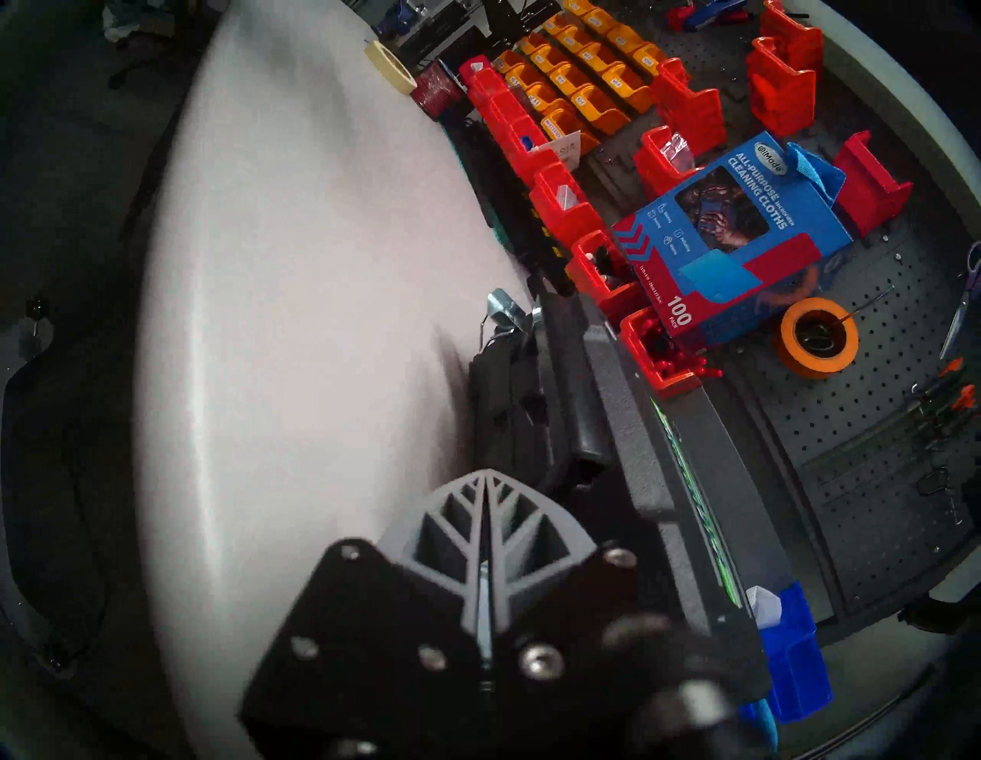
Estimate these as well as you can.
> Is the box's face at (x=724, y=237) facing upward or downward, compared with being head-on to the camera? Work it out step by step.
Normal (right, down, forward): [-0.57, -0.10, -0.81]
Result: Upward.
